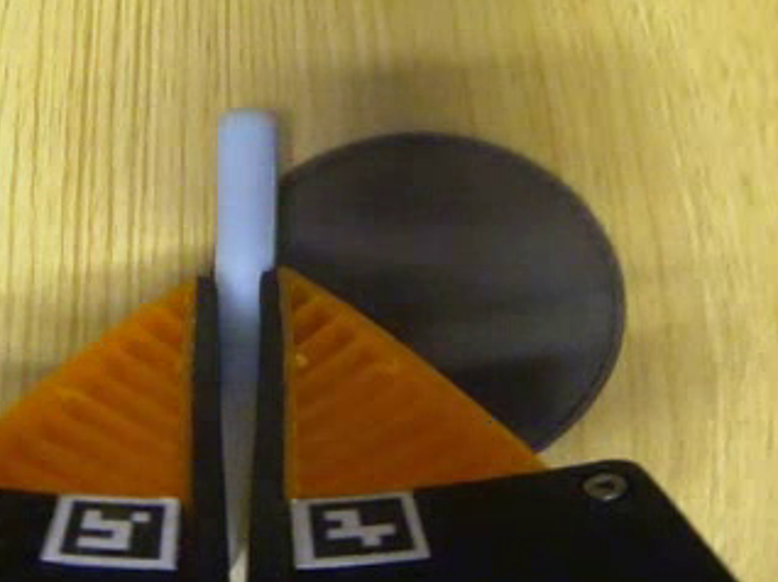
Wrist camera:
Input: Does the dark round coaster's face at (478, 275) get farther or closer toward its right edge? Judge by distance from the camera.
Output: Farther
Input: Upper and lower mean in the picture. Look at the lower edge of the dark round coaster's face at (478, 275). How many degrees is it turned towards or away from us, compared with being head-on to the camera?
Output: Towards us by 7 deg
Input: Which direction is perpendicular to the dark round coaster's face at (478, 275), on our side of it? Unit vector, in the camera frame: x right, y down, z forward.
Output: (0.12, -0.09, -0.99)
